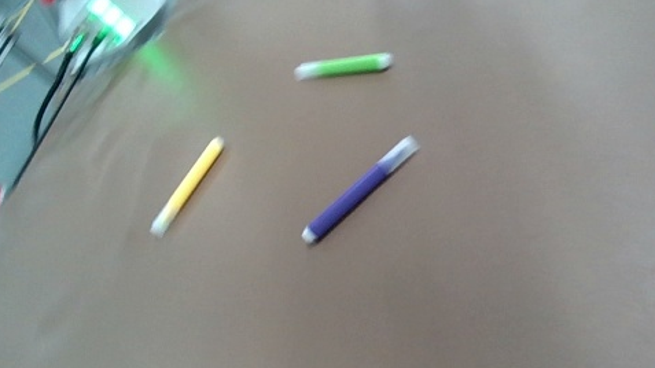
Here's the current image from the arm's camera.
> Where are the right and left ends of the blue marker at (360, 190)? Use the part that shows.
(415, 140) and (305, 240)
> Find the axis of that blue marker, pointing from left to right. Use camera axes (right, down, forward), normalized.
(0.74, -0.67, 0.05)
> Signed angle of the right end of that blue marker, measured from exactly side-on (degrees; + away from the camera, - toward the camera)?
5
